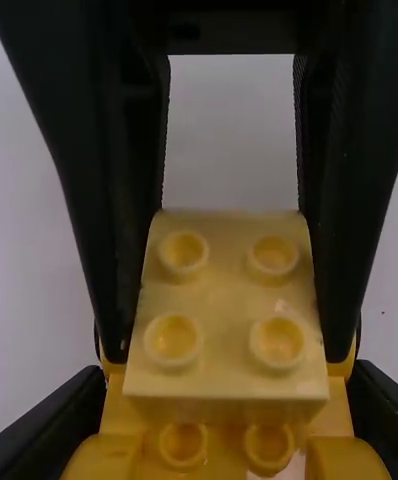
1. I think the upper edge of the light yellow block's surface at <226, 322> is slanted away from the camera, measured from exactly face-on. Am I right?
yep
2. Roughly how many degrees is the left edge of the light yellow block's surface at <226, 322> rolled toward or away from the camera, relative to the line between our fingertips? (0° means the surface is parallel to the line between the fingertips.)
2° toward
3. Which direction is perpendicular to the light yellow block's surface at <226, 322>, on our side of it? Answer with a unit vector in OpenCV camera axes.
x=-0.03, y=-0.55, z=-0.83
